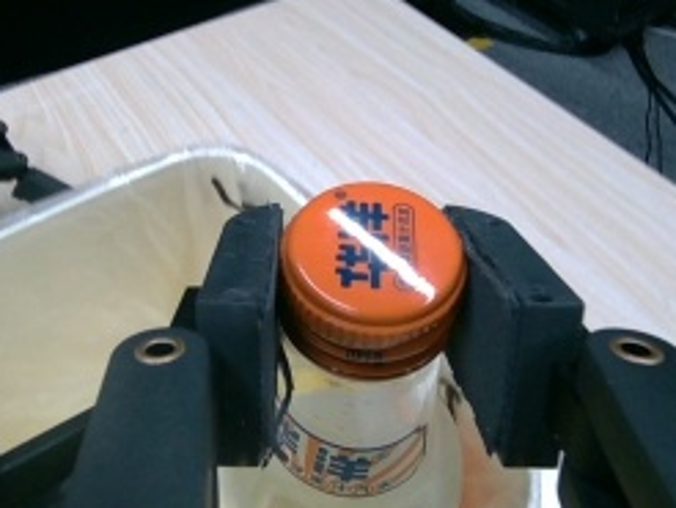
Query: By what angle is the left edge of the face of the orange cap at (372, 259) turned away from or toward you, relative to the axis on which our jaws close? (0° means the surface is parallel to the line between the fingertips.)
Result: Toward me by 1 degree
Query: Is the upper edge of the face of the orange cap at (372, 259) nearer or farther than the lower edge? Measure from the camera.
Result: Farther
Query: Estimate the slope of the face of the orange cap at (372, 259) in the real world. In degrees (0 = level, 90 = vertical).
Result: 4 degrees
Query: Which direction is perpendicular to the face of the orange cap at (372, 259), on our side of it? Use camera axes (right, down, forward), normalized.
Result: x=0.06, y=-0.64, z=-0.77
